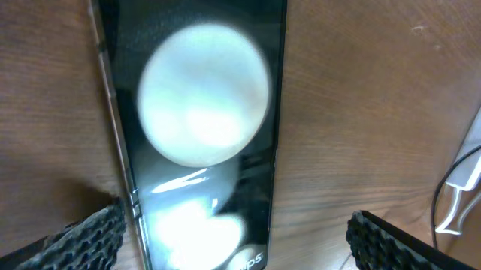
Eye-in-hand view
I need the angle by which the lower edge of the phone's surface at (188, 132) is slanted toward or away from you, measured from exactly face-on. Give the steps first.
Normal (right, down, forward): x=0.53, y=0.33, z=-0.78
Result: away by 20°
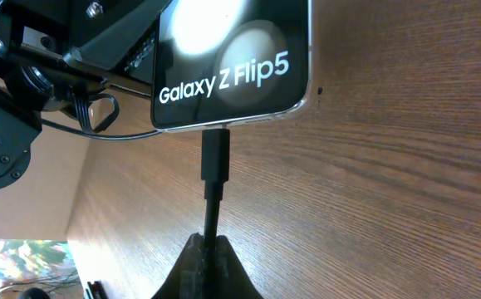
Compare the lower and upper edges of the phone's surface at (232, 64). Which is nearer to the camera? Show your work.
Normal (right, down, forward): x=-0.56, y=-0.09, z=-0.82
Result: lower
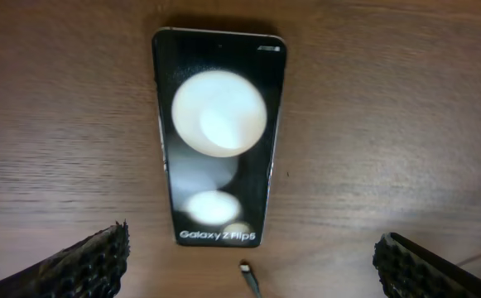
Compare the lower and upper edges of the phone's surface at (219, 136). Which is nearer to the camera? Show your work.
Normal (right, down, forward): x=-0.02, y=0.52, z=-0.85
Result: upper
